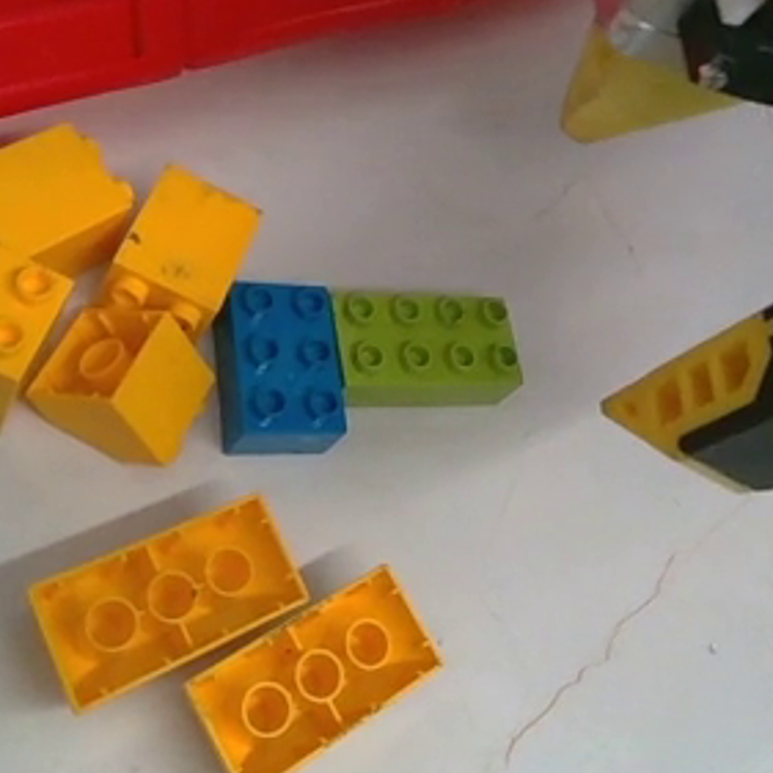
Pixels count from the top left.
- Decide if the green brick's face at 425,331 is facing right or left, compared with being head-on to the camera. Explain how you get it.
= Normal (right, down, forward): [0.39, -0.40, -0.83]
Result: Right
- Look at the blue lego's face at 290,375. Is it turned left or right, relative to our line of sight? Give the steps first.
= Normal (right, down, forward): [0.42, -0.39, -0.82]
Result: Right
